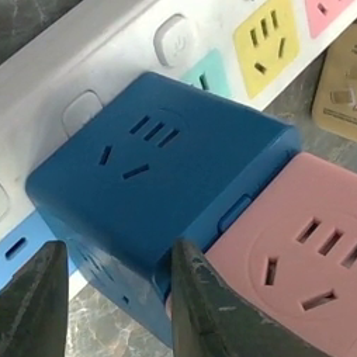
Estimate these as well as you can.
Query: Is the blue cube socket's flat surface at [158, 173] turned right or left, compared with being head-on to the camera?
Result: left
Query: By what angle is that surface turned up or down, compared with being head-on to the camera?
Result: up by 40°
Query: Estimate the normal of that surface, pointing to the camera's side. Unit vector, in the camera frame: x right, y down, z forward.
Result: x=-0.28, y=-0.61, z=-0.74
